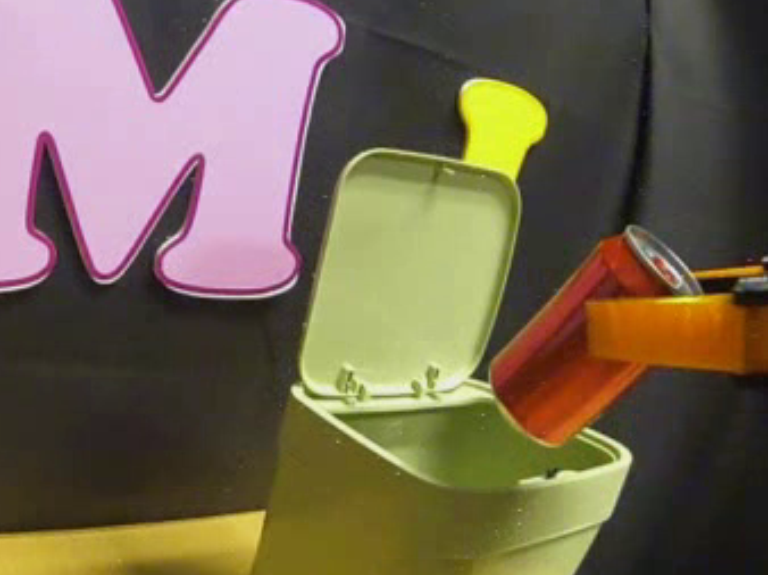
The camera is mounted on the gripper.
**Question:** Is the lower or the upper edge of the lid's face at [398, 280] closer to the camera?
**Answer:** upper

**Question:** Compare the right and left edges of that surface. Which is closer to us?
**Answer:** left

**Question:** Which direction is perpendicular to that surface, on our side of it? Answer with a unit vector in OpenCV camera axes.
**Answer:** (0.58, 0.31, -0.76)

